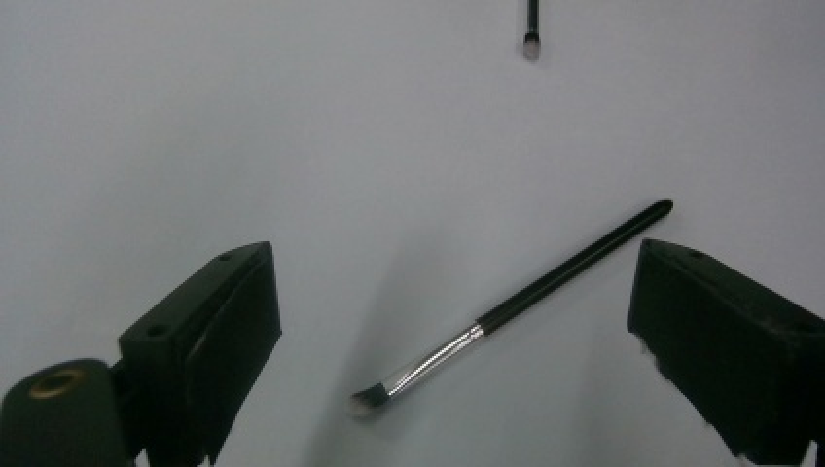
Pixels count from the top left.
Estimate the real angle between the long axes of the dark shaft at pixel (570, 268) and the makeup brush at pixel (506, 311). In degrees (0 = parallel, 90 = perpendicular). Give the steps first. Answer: Ends: right (670, 201); left (481, 328)
Axis, left to right (right, down, forward): [0.84, -0.48, 0.24]
Other ends: right (671, 202); left (350, 414)
Other axis, left to right: [0.85, -0.49, 0.20]
Result: 2°
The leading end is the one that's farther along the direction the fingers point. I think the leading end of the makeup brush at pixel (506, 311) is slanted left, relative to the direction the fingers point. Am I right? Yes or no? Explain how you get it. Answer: Ends: right (671, 202); left (350, 414)
Axis, left to right (right, down, forward): [0.85, -0.49, 0.20]
Fingers: [0.00, -0.30, 0.95]
Result: No
